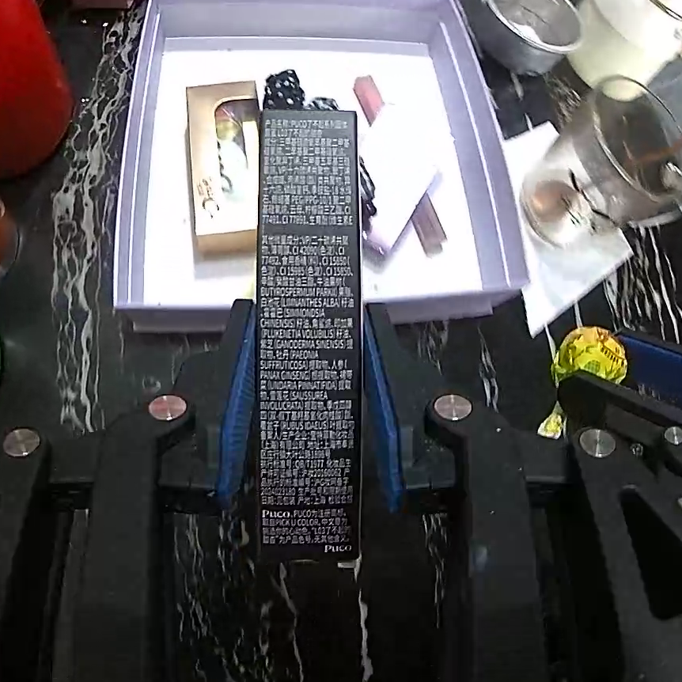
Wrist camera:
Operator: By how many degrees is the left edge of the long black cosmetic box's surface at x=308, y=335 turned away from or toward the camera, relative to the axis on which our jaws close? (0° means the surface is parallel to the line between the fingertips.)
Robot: 2° toward the camera
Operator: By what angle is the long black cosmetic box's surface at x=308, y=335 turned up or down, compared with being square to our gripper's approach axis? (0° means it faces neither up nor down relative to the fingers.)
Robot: 30° up
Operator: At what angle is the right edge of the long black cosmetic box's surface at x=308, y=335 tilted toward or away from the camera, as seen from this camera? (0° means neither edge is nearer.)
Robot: 3° away from the camera
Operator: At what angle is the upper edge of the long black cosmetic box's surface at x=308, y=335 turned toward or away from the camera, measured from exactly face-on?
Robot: 3° toward the camera
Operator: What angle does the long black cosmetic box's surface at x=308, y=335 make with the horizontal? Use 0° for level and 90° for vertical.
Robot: 11°
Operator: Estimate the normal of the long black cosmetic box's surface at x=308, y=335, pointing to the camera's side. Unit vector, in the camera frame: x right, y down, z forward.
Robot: (0.12, 0.06, -0.99)
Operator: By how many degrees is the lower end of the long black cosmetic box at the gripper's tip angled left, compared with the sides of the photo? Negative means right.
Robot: 0
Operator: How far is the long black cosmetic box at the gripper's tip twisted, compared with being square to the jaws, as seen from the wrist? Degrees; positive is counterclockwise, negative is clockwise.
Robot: 0
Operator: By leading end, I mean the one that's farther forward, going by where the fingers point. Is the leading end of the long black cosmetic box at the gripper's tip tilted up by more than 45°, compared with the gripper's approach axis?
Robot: Yes
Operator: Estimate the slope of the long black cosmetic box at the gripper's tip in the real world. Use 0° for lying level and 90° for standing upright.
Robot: 10°
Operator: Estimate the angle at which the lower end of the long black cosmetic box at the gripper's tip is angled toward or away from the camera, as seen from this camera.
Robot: 3° away from the camera
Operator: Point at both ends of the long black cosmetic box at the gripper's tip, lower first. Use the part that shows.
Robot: x=308, y=559 and x=309, y=105
